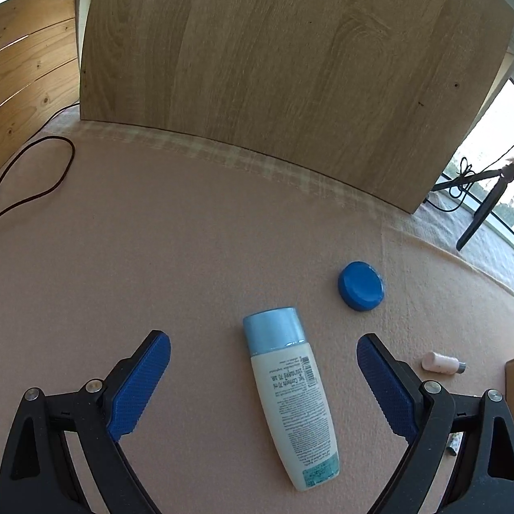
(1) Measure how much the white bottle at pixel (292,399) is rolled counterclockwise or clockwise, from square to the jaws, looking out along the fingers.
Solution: 19 degrees counterclockwise
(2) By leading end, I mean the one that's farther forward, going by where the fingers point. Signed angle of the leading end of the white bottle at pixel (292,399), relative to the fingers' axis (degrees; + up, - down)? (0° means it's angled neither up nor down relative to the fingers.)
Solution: 52
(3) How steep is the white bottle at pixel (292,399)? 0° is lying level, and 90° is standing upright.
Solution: 4 degrees
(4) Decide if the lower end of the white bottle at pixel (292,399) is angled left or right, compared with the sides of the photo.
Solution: right
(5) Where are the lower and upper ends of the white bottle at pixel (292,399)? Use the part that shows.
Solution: (318,486) and (266,310)
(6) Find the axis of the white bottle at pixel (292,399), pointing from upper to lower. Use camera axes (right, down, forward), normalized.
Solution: (0.25, 0.88, -0.39)
